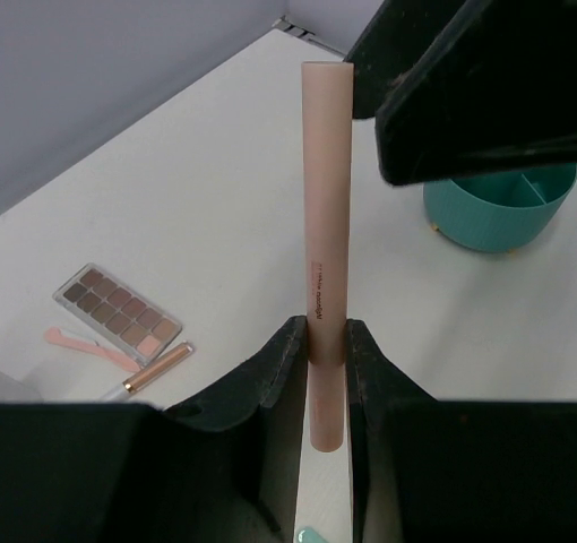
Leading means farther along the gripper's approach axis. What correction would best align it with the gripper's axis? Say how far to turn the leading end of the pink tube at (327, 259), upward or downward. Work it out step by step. Ends: upper (328, 62); lower (327, 450)
Axis, lower to upper (right, down, forward): [-0.04, -0.89, -0.46]
Fingers: [0.09, -0.76, 0.64]
Result: turn it 68 deg down
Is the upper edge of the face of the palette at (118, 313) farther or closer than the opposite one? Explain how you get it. Normal (right, down, forward): [-0.07, -0.52, -0.85]
Result: farther
